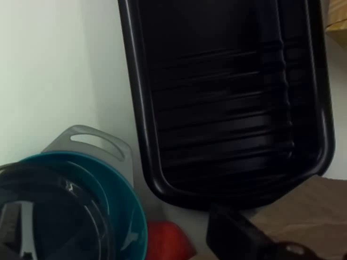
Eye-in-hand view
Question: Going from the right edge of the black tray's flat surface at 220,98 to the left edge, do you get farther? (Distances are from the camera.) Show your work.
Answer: Normal (right, down, forward): x=0.32, y=-0.04, z=-0.95
Result: no

